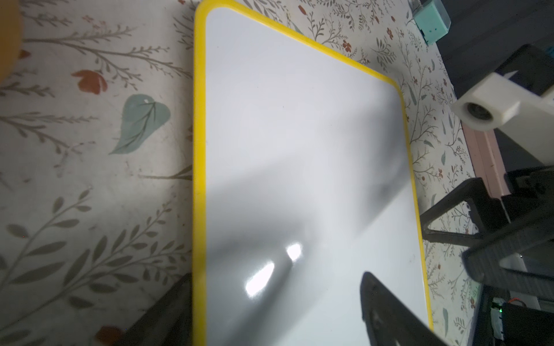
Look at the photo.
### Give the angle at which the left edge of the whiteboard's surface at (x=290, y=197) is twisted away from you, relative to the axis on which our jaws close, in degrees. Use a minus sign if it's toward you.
-29

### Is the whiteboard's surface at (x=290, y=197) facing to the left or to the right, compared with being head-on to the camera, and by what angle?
Right by 33 degrees

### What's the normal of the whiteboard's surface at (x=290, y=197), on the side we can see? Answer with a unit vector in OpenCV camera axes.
x=0.49, y=-0.11, z=-0.86

